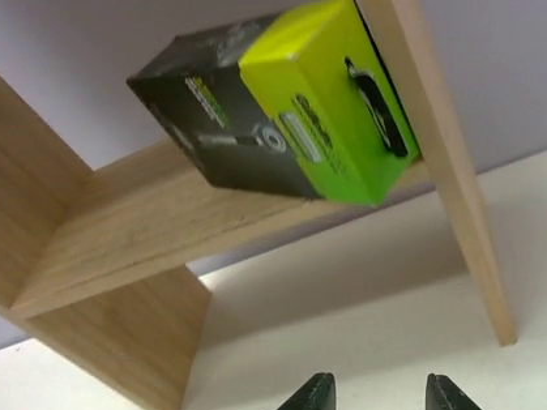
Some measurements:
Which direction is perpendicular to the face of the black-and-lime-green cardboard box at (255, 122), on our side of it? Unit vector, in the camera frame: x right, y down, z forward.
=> x=-0.59, y=0.70, z=-0.40
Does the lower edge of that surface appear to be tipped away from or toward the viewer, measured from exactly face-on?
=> Away from the viewer.
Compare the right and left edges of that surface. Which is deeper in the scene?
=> The left edge.
